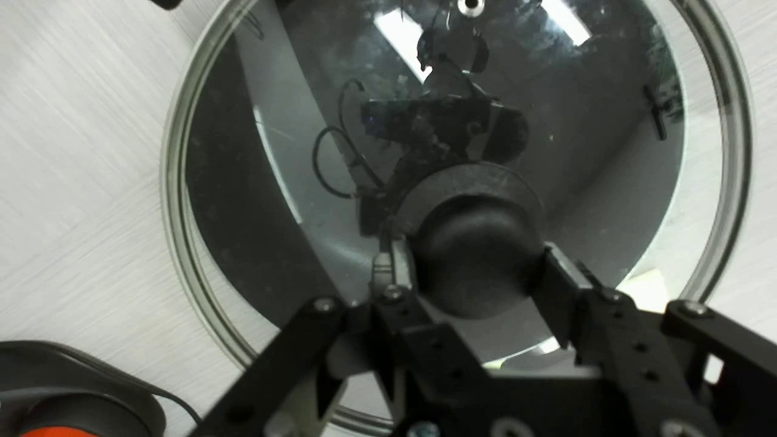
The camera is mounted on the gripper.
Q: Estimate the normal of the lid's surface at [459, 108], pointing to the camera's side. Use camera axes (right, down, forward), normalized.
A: [0.01, 0.32, -0.95]
